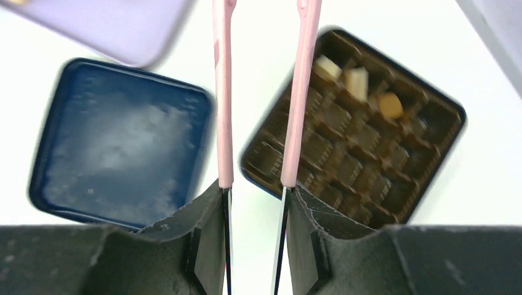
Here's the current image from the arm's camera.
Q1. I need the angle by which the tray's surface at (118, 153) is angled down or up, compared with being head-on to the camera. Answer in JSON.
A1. {"direction": "up", "degrees": 1}

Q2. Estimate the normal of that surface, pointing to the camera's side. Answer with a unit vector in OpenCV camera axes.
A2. (0.03, -0.04, -1.00)

